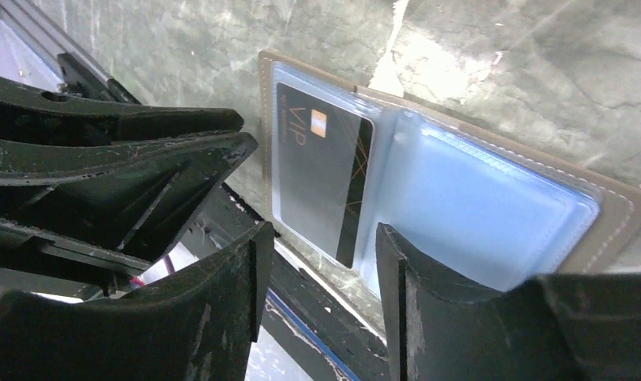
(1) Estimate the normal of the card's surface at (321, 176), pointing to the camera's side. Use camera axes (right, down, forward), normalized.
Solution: [-0.67, 0.41, -0.62]
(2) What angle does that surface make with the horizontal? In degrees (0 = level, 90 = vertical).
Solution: 2°
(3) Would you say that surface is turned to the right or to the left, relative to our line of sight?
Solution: to the left
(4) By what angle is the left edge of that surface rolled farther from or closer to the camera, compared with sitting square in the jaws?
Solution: 39° farther from the camera
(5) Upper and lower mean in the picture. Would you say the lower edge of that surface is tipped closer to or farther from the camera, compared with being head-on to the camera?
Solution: farther from the camera
